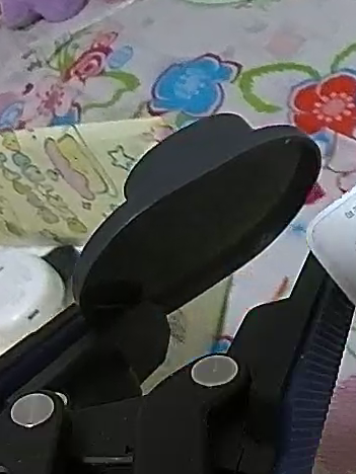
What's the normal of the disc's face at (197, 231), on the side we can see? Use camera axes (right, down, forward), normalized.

[0.50, 0.64, -0.58]

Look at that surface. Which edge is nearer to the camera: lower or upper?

upper

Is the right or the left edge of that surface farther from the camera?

right

